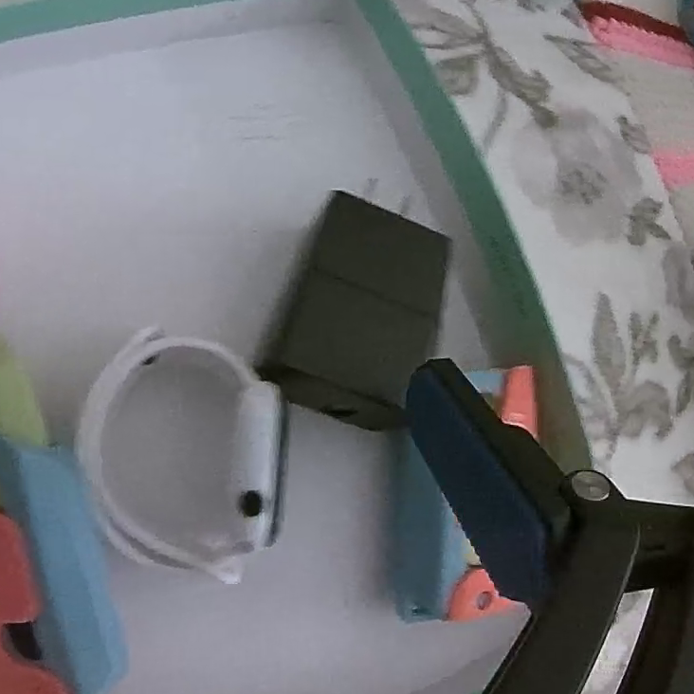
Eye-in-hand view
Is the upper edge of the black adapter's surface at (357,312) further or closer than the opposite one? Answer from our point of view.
Further

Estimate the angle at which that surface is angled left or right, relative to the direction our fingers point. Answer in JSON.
{"direction": "right", "degrees": 7}

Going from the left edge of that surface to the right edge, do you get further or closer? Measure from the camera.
Further

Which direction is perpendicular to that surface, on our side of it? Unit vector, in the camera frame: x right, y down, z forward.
x=0.37, y=-0.26, z=-0.89

